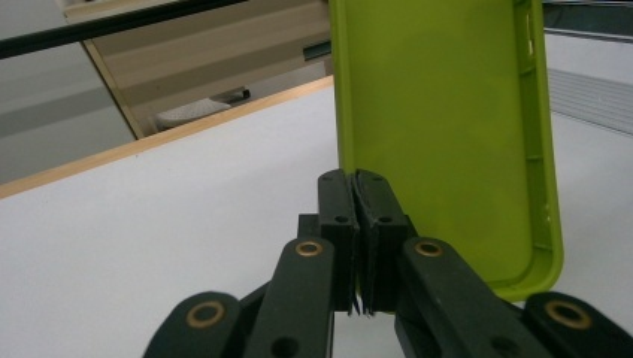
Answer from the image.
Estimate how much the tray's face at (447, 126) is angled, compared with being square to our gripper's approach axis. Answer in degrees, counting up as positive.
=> 18
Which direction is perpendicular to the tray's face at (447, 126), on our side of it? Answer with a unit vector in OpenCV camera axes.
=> [0.02, -0.01, -1.00]
